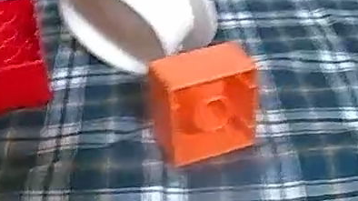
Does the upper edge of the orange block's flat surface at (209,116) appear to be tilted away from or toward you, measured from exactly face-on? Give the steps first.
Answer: Normal (right, down, forward): [0.41, 0.45, -0.79]
Result: toward
